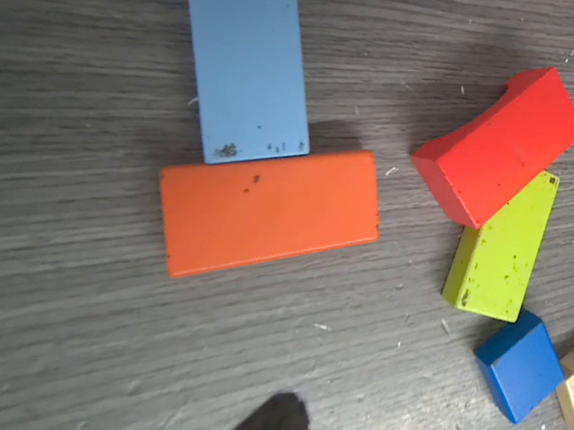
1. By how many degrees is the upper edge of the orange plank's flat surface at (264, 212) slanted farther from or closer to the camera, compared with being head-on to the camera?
closer by 8 degrees
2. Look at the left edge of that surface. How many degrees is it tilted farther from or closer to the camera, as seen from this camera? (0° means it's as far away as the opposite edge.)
closer by 4 degrees
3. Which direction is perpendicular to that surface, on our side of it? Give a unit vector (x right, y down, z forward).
(0.10, 0.14, -0.99)
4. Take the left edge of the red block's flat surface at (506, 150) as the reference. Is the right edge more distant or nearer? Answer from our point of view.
more distant
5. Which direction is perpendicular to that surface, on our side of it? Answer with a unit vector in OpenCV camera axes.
(0.11, 0.15, -0.98)
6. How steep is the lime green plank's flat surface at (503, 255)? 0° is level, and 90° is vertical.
1 degree
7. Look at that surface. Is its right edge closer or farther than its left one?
farther
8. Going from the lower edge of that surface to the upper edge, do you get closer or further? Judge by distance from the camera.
closer
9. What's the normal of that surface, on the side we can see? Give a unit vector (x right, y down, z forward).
(0.12, 0.16, -0.98)
